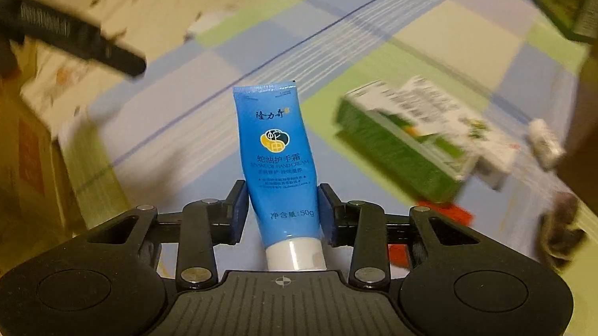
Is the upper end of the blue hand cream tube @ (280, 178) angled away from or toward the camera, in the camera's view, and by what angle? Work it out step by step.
Ends: upper (266, 81); lower (296, 275)
Axis, lower to upper (right, down, forward): x=-0.16, y=-0.99, z=0.06
Result: 2° away from the camera
